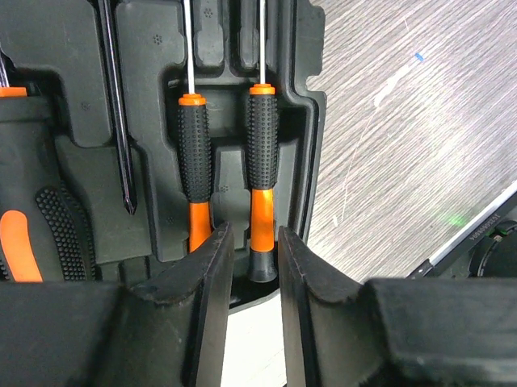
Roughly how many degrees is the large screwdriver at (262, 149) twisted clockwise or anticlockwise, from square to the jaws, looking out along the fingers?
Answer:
1° anticlockwise
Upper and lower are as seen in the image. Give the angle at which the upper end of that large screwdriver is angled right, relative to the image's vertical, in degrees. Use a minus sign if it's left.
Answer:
0
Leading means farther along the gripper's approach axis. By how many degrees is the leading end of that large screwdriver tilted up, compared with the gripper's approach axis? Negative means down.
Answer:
57
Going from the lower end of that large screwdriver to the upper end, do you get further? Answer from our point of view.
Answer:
nope
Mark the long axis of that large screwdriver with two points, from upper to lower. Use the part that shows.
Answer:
(262, 0) and (262, 282)
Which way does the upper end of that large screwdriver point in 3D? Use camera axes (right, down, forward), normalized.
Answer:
[0.00, -0.95, -0.30]
